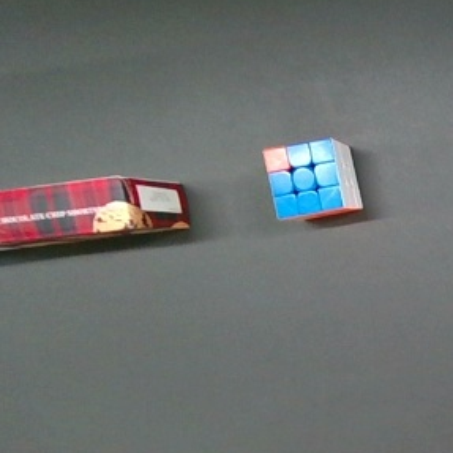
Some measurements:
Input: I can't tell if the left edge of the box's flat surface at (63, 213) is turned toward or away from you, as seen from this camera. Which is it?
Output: Away from me
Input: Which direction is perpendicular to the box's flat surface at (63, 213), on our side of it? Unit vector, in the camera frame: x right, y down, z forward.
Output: [-0.41, 0.05, -0.91]
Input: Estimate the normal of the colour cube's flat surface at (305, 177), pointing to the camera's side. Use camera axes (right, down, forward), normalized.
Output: [-0.42, 0.04, -0.91]
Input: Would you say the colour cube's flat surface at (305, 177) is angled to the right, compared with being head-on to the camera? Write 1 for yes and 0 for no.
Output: 0
